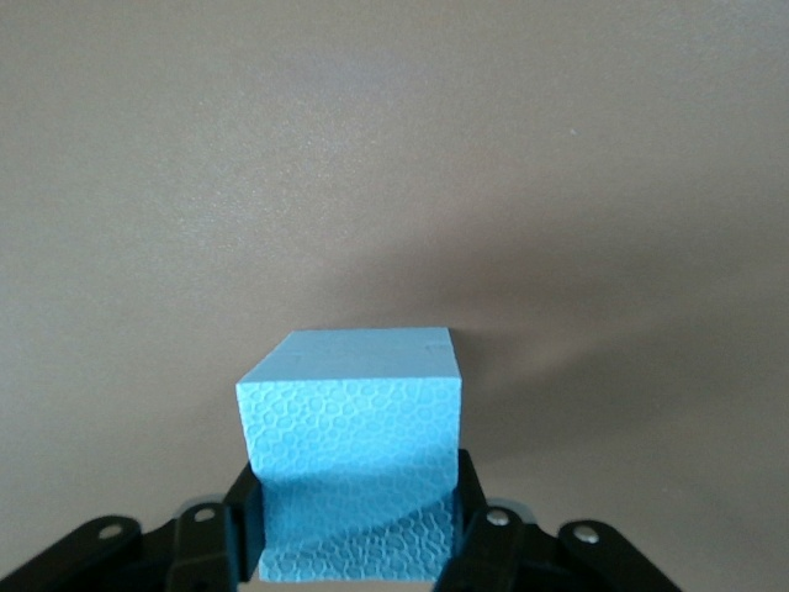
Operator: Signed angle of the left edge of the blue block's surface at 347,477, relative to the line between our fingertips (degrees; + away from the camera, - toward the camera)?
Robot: 2
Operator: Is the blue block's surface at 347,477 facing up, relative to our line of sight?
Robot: No.
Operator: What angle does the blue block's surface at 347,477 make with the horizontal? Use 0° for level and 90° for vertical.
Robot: 3 deg.
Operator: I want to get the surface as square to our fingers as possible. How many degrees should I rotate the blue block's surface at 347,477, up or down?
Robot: Turn it up by 5 deg.
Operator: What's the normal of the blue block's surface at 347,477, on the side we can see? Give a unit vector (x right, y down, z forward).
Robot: (-0.03, 0.19, -0.98)
